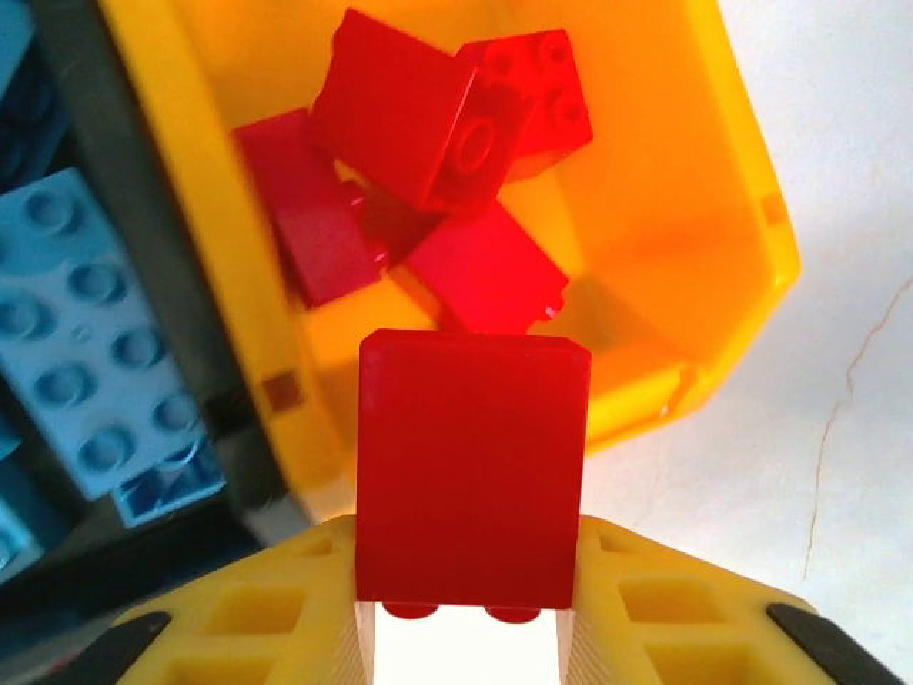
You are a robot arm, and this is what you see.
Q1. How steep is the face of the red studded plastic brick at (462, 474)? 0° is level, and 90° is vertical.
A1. 16°

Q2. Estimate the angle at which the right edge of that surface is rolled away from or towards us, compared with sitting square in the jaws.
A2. 2° away from us

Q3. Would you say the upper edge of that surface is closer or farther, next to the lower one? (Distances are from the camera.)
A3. Closer

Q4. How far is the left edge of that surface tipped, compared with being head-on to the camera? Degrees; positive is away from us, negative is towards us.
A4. -2

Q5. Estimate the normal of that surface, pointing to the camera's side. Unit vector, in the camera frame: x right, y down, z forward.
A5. [0.02, 0.11, -0.99]

